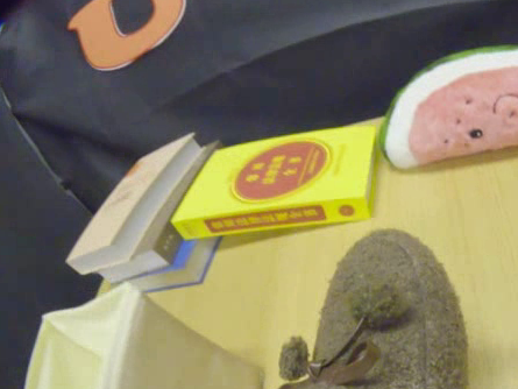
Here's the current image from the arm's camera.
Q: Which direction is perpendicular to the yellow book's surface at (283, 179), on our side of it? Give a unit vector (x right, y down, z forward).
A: (-0.38, -0.72, -0.58)
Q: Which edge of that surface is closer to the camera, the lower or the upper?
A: lower
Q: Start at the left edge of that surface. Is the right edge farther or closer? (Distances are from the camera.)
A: closer
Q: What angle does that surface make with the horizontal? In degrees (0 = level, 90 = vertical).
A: 10 degrees
